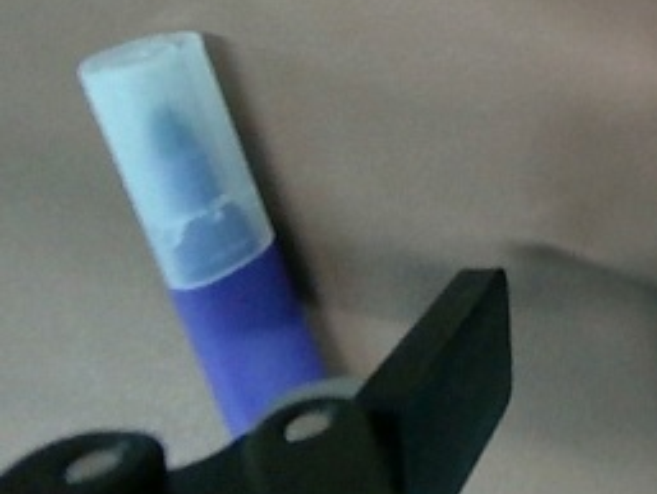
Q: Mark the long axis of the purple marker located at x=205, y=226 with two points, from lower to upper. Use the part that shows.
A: x=281, y=411 and x=129, y=42
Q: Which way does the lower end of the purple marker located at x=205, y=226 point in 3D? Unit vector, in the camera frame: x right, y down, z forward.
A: [0.35, 0.87, 0.35]
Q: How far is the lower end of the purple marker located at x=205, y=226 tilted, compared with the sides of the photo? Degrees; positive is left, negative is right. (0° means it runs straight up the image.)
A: -22
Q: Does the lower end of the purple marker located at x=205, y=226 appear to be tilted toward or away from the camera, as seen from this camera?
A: away from the camera
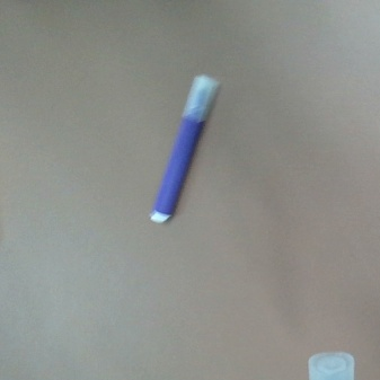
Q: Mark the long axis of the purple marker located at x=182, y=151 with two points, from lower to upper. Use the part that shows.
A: x=158, y=223 and x=207, y=76
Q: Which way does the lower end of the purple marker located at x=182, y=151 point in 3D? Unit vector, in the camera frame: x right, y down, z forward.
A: [-0.32, 0.92, 0.23]
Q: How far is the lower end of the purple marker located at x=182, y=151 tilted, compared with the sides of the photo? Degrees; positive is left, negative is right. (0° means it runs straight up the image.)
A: 18
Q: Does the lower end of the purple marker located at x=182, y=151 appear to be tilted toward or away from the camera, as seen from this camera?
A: away from the camera
